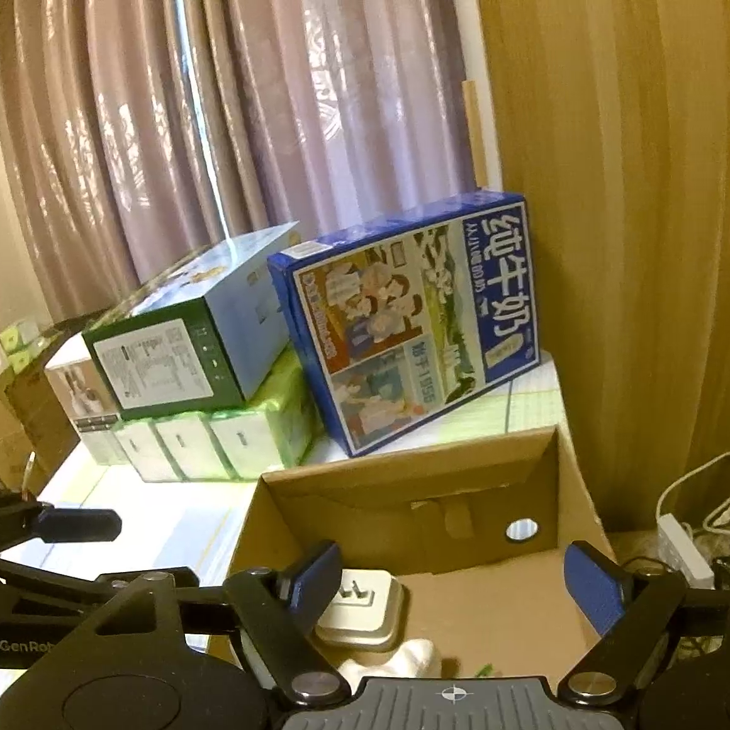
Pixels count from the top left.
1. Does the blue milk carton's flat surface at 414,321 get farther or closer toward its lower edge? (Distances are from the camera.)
Farther.
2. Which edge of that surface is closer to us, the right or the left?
The left edge.
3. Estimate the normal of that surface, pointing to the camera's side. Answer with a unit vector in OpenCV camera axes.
[0.40, 0.32, -0.86]
